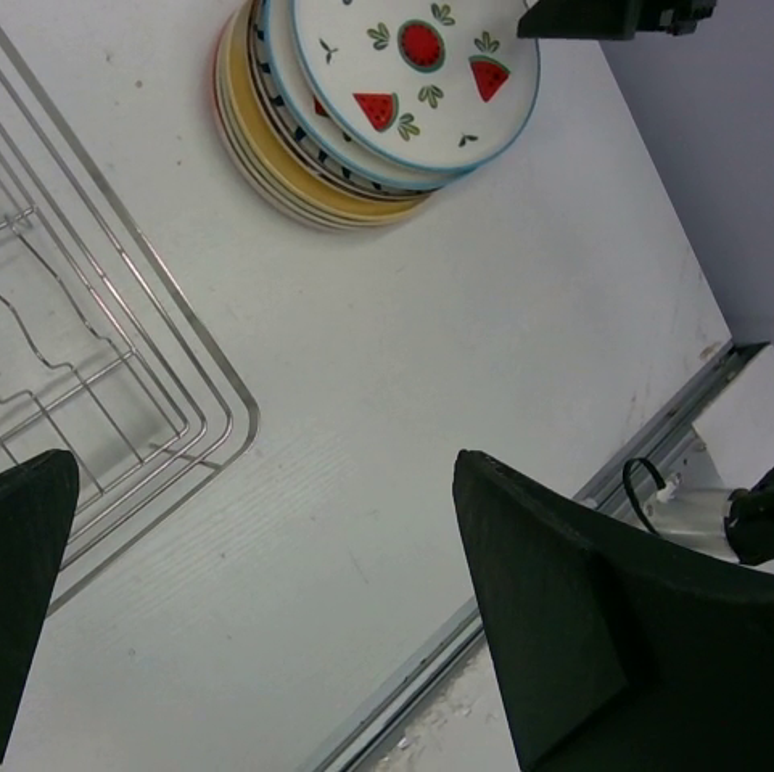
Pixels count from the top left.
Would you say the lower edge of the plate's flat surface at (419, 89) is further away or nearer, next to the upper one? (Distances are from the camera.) nearer
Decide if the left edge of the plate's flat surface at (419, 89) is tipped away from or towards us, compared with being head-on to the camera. towards
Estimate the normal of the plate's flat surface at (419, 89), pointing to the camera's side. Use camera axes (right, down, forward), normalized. x=0.47, y=-0.15, z=-0.87
